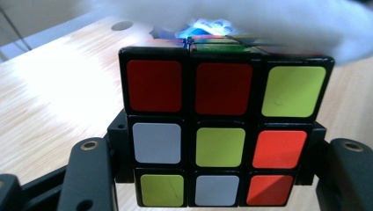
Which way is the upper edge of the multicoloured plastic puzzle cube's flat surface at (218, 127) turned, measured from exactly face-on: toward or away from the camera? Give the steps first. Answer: Normal (right, down, forward): [-0.02, 0.37, -0.93]
Result: toward the camera
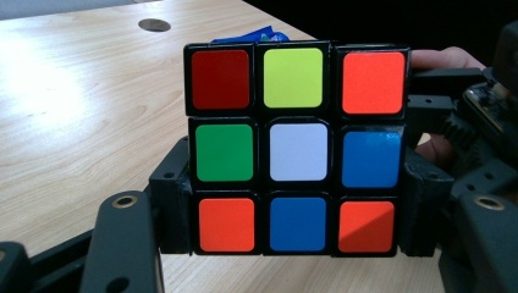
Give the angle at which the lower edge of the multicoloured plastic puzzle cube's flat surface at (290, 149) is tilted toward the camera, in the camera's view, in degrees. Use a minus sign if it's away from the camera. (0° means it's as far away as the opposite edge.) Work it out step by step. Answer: Normal (right, down, forward): [-0.04, 0.15, -0.99]
Result: -9
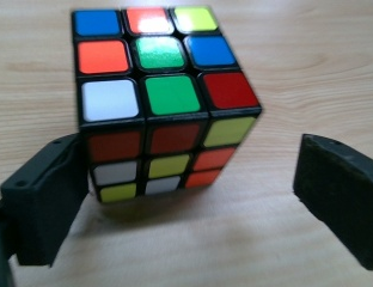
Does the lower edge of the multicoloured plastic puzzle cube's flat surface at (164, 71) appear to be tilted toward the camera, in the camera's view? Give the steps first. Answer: Normal (right, down, forward): [0.19, -0.49, -0.85]
Result: yes
